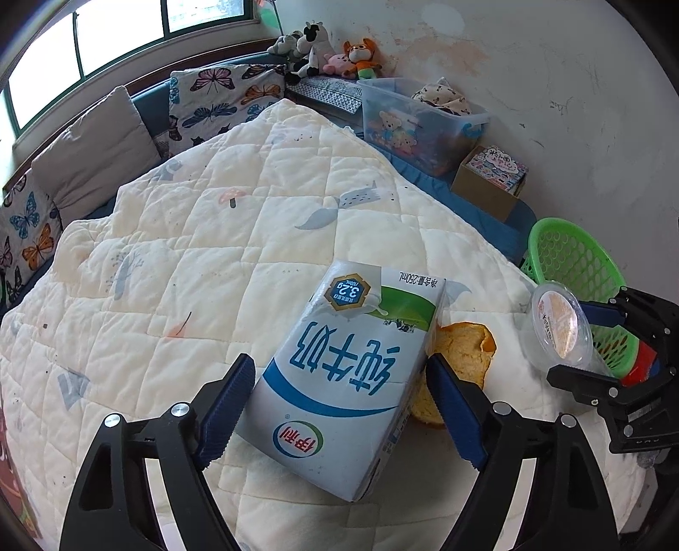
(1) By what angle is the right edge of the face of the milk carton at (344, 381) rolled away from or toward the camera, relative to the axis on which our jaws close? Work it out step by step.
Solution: Normal (right, down, forward): (-0.24, -0.66, -0.71)
Line between the fingertips: (1.00, 0.01, 0.02)
Result: toward by 15°
